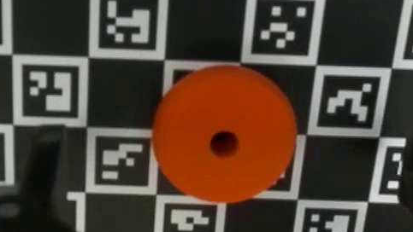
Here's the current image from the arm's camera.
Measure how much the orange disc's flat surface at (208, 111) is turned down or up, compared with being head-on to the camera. Down by 19°.
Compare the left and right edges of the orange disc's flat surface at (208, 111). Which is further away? The right edge.
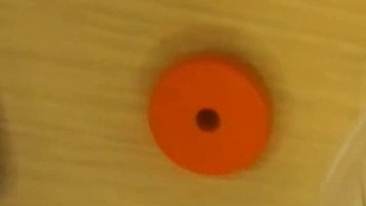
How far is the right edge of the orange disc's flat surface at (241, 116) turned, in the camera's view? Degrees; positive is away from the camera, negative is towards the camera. -5
